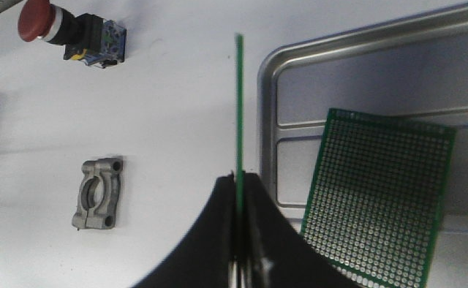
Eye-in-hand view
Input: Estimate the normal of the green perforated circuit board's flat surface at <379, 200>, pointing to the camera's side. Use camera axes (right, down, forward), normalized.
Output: x=-0.54, y=-0.14, z=-0.83
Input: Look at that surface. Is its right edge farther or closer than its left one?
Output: closer
